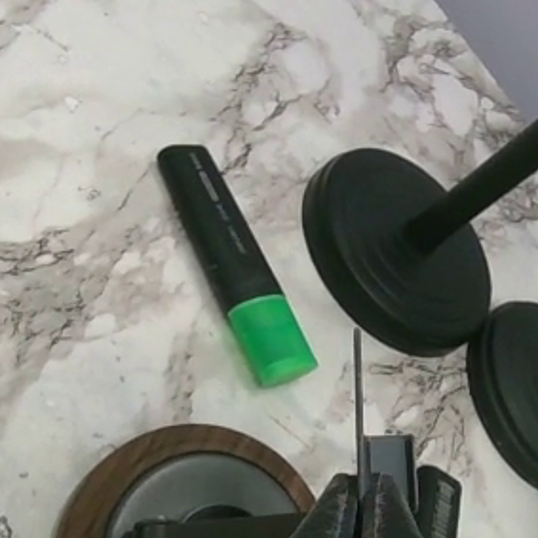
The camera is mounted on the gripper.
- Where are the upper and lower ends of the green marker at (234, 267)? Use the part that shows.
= (174, 144) and (290, 380)
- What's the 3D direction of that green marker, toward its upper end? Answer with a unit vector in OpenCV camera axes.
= [-0.41, -0.84, 0.36]
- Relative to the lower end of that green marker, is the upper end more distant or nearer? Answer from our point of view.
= More distant
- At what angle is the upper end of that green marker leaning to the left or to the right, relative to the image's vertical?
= 26 degrees left
